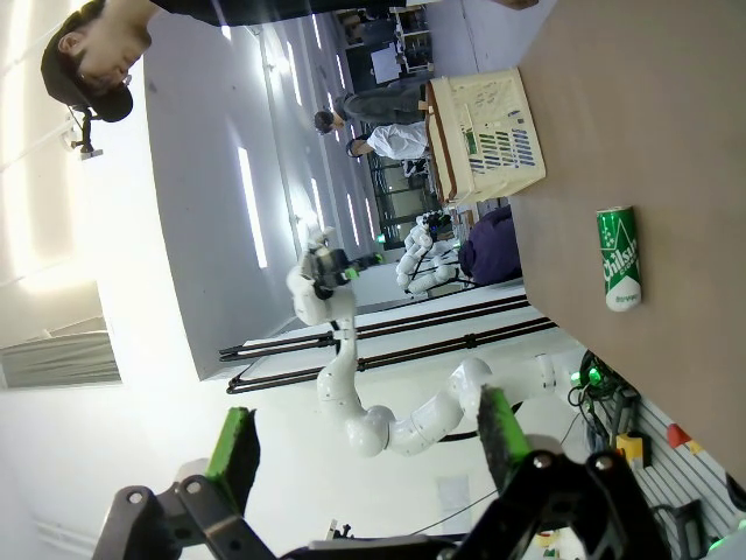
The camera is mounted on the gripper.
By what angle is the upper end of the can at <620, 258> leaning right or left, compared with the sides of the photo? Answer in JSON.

{"direction": "left", "degrees": 5}

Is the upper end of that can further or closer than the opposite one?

closer

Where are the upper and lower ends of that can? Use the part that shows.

<614, 207> and <624, 310>

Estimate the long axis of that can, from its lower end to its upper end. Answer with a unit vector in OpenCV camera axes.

x=-0.17, y=-0.98, z=-0.11

